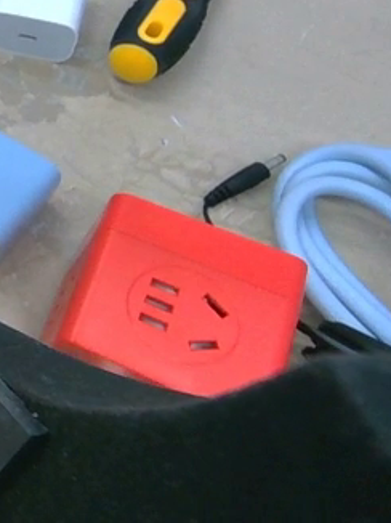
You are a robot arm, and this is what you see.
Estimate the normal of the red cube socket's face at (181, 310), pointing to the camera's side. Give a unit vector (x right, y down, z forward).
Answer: (0.34, -0.39, -0.86)
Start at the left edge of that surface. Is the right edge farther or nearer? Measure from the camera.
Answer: farther
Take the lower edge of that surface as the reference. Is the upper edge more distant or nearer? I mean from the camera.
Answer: more distant
